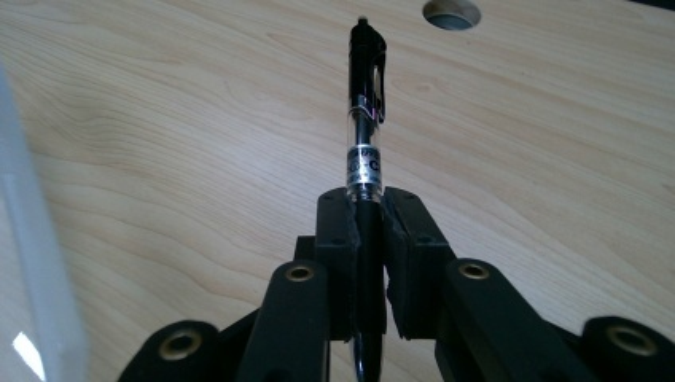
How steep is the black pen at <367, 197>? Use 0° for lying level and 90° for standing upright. 13°
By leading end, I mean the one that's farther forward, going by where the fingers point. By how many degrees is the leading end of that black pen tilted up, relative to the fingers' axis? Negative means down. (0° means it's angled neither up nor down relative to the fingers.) 54
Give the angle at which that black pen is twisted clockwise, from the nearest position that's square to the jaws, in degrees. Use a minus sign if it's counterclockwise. 0
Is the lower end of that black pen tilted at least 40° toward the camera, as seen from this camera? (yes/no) No
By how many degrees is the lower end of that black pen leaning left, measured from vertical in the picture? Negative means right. -2
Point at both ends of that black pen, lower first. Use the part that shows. <372, 381> and <361, 18>
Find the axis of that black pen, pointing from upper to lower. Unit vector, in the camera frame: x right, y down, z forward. (0.00, 0.95, -0.30)
